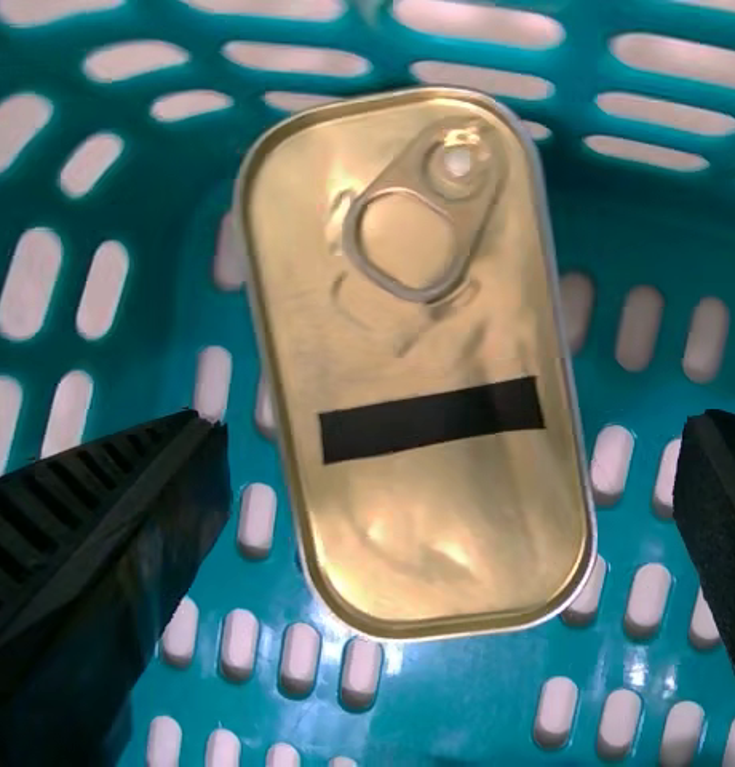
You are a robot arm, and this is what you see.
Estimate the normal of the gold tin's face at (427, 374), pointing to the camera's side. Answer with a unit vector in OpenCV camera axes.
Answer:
[-0.31, 0.02, -0.95]
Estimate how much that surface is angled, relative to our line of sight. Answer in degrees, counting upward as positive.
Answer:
0
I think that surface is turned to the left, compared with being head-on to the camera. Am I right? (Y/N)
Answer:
Y
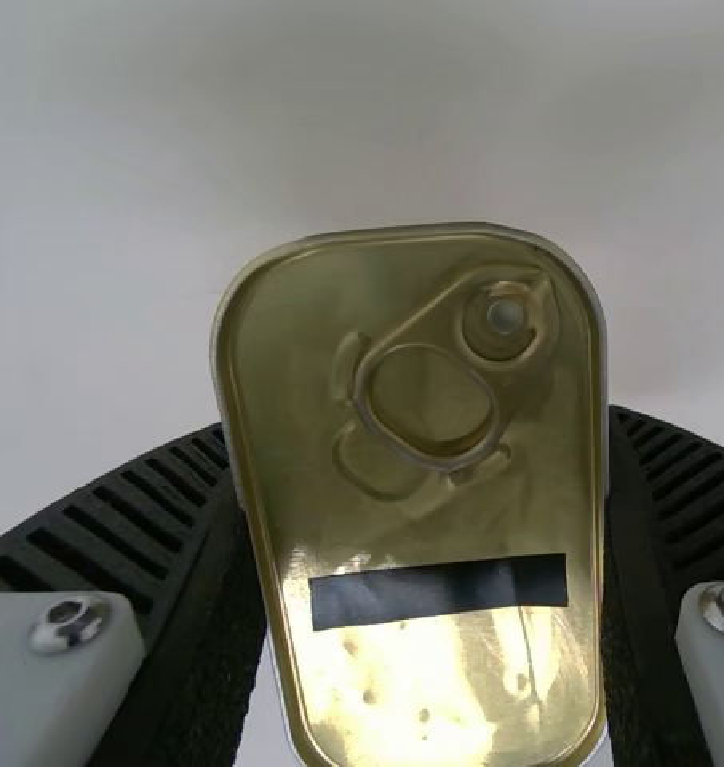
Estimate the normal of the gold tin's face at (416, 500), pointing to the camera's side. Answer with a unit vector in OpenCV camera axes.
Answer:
[-0.12, 0.16, -0.98]
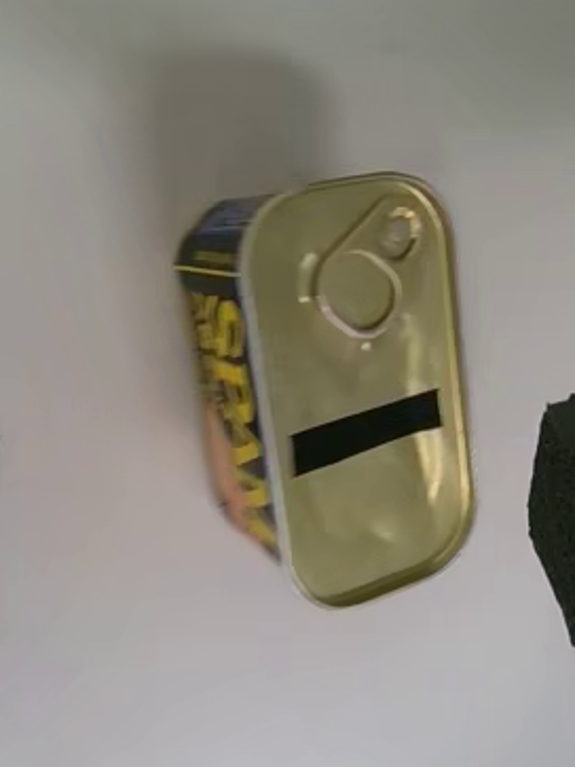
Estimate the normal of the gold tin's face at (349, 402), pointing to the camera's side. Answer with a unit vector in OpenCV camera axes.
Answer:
[0.43, 0.21, -0.88]
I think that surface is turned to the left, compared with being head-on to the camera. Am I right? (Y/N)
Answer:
N
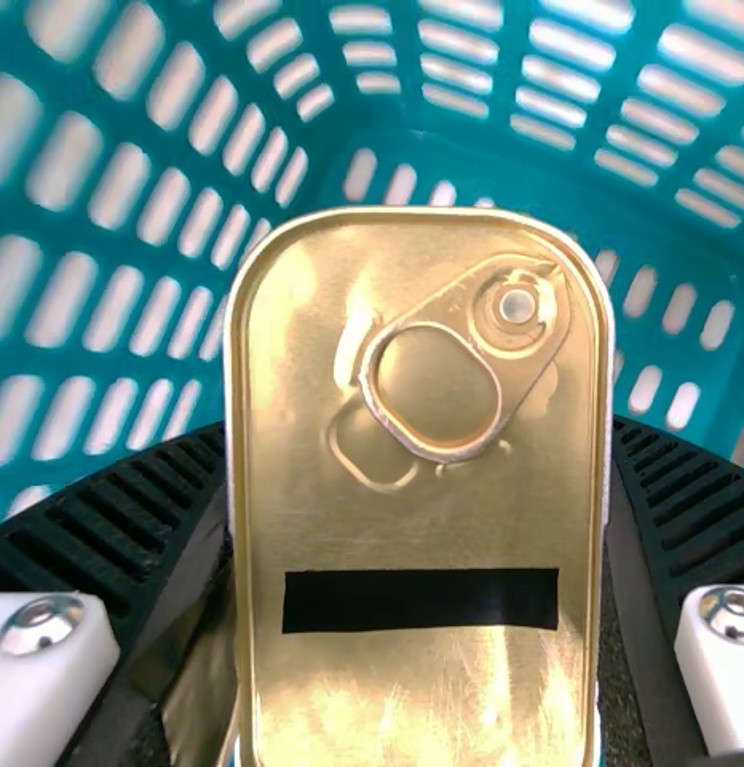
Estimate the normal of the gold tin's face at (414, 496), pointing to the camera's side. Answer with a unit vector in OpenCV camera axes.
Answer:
[-0.10, 0.06, -0.99]
